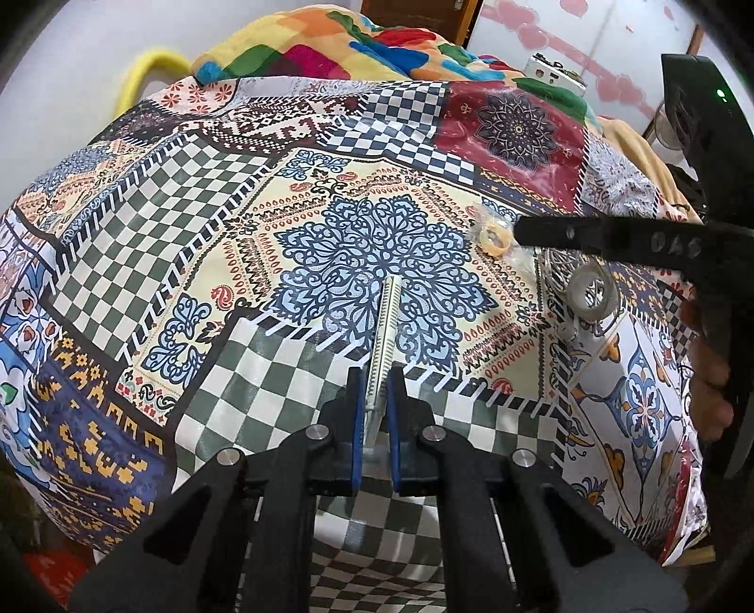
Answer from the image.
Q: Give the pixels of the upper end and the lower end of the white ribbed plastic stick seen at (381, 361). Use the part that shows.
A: (394, 275) and (367, 446)
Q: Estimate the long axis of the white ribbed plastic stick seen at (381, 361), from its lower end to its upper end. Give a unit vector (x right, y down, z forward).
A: x=0.15, y=-0.83, z=0.54
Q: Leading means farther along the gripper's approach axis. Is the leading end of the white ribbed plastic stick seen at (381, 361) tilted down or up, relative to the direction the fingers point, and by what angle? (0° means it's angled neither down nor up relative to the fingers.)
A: 41 degrees up
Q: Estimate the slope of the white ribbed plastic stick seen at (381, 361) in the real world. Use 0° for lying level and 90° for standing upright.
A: 1 degree
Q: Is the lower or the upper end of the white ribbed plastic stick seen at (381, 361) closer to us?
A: Lower
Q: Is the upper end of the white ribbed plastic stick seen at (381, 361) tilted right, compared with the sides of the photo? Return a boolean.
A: True
